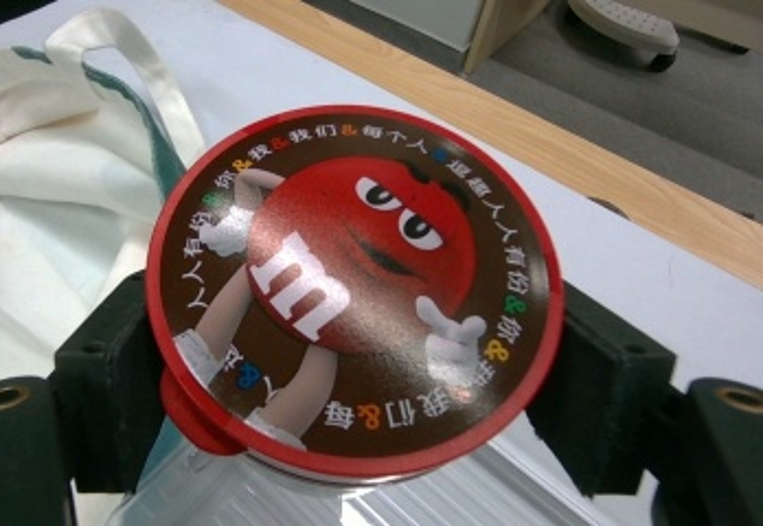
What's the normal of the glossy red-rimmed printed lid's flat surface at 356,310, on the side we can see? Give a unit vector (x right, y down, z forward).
(0.17, -0.44, -0.88)
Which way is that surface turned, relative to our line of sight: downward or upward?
Up
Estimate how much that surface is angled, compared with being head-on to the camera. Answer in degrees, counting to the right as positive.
8
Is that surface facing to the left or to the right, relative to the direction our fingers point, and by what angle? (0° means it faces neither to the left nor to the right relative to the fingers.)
1° right
